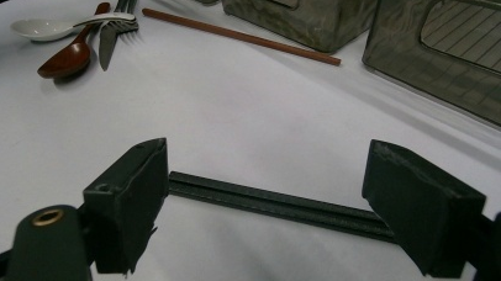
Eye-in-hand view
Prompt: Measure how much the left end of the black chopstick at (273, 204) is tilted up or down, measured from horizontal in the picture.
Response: Up by 12°.

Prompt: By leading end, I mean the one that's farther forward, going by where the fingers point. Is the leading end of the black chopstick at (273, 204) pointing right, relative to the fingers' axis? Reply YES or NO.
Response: NO

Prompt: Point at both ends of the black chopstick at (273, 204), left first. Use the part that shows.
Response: (168, 181) and (395, 229)

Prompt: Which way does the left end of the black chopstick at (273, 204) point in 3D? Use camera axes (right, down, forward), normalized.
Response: [-0.96, -0.14, 0.23]

